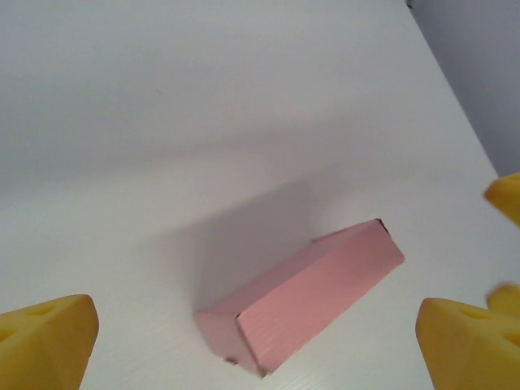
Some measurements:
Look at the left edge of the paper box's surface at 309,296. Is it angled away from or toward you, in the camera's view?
Toward.

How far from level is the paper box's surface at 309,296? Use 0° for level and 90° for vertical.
3°.

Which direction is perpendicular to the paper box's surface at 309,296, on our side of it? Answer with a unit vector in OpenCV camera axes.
x=0.37, y=-0.33, z=-0.87

